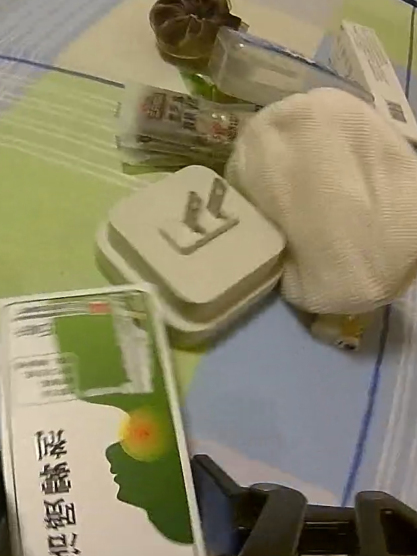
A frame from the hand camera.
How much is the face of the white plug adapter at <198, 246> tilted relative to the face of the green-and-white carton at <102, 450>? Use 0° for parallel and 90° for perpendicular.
5°
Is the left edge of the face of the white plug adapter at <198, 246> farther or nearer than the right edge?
nearer
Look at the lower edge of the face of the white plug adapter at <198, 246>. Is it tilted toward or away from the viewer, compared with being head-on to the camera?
toward
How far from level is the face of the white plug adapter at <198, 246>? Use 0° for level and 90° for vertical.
2°
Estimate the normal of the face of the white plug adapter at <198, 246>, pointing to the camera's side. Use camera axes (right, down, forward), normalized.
(0.21, -0.54, -0.82)
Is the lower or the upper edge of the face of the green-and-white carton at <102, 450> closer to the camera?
lower
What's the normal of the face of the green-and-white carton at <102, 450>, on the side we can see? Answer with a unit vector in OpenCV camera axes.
(0.19, -0.61, -0.77)
